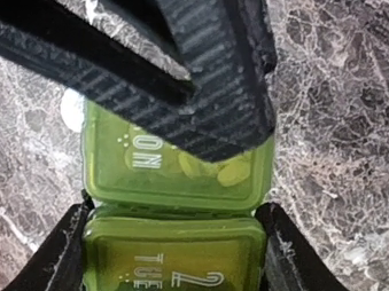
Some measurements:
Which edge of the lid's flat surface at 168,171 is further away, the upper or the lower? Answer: Lower.
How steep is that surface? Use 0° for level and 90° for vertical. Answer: 14°.
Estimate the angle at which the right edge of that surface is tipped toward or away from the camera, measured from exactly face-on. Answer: Toward by 5°.
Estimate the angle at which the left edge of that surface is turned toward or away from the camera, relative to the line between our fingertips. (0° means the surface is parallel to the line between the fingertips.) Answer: Away by 4°.
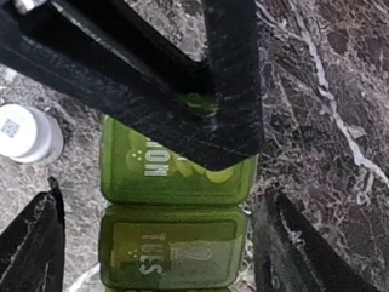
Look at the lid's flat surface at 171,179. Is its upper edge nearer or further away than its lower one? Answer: Nearer.
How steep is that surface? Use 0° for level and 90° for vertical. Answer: 21°.
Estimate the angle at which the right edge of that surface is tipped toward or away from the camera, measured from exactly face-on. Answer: Away by 6°.
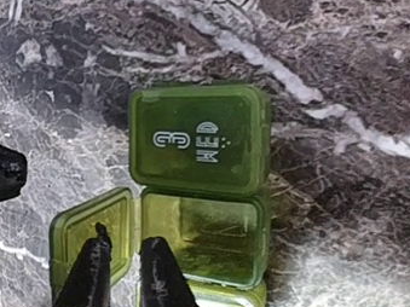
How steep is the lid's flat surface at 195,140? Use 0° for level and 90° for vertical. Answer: 2°.
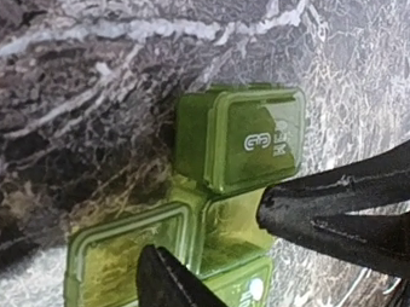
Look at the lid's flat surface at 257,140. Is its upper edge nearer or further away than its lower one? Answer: Nearer.
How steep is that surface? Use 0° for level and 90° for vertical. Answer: 6°.
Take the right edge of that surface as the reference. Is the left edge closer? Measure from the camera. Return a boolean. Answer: True
